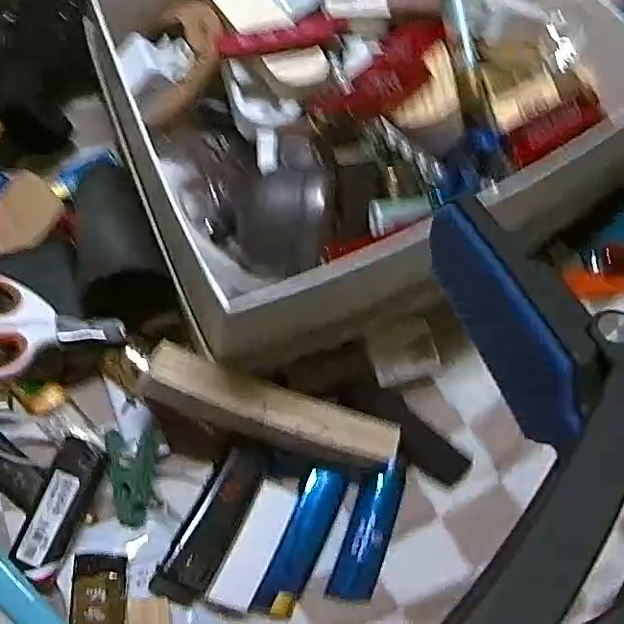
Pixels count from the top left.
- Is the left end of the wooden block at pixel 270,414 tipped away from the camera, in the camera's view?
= No
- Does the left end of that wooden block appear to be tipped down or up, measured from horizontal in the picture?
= Up
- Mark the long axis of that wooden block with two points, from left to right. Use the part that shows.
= 145,366 and 397,450
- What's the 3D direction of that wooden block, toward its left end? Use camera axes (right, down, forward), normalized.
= x=-0.88, y=-0.36, z=-0.30
